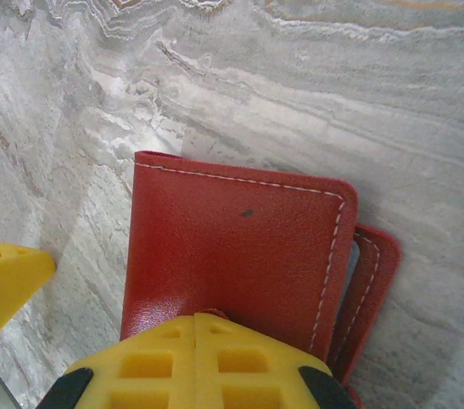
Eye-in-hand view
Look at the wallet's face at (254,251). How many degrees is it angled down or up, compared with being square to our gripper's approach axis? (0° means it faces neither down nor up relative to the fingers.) 16° up
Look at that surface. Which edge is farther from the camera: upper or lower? lower
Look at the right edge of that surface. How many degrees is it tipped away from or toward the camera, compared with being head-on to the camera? 21° toward
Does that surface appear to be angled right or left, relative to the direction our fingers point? left
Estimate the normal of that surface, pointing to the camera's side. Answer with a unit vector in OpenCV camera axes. [-0.40, 0.15, -0.90]
